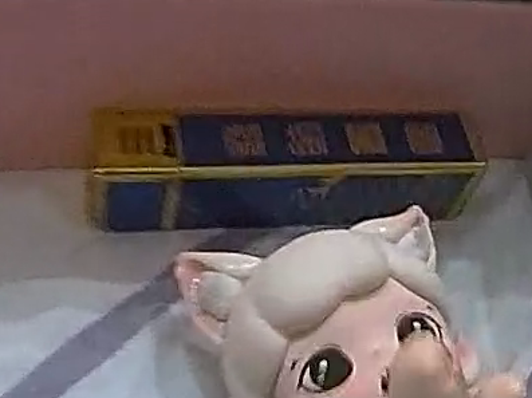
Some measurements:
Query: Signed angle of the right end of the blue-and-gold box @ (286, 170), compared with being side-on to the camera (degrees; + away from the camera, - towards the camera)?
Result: 15
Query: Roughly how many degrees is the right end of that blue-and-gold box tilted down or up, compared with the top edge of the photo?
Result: up by 2°
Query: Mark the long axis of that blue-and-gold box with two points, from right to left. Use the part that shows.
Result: (484, 164) and (88, 177)
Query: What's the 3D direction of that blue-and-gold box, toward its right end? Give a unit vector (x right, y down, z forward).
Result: x=0.97, y=-0.04, z=0.23
